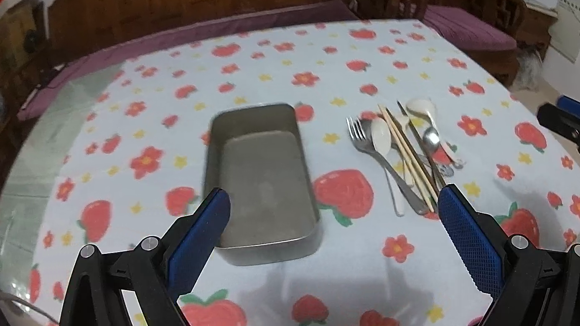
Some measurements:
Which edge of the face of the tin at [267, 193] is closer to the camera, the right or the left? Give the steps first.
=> Normal (right, down, forward): (-0.09, -0.63, -0.77)
Result: Right.
